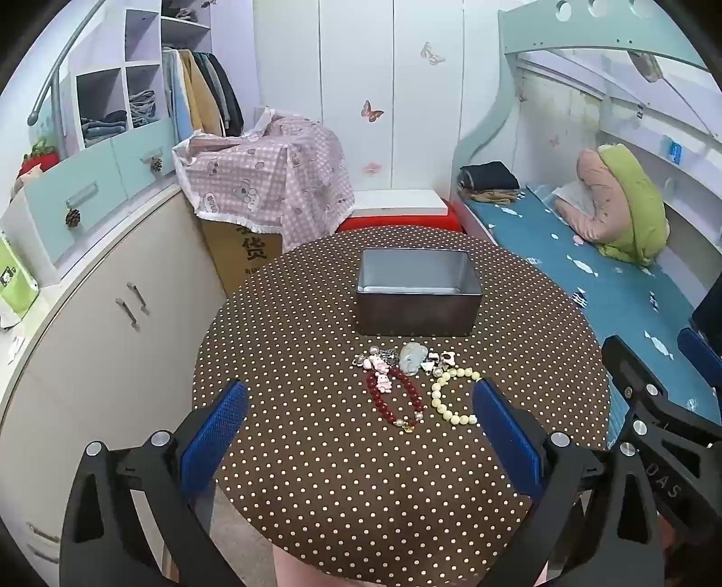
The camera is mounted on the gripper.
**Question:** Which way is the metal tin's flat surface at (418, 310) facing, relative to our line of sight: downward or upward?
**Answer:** downward

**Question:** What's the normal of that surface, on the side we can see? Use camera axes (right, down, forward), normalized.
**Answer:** x=-0.08, y=0.64, z=-0.77

